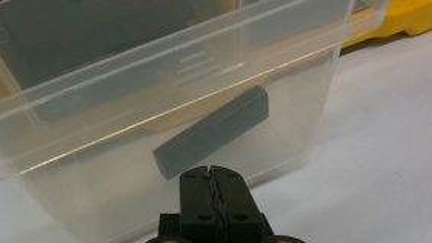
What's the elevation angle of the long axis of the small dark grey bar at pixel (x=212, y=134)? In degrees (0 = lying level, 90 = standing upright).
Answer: 16 degrees
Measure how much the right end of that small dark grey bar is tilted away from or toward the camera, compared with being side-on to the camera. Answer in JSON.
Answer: {"direction": "away", "degrees": 3}
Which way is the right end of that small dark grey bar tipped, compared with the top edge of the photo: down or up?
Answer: up
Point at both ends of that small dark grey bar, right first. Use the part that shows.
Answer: (x=269, y=97) and (x=158, y=168)
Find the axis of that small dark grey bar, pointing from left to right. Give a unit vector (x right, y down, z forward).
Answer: [0.84, -0.53, 0.09]
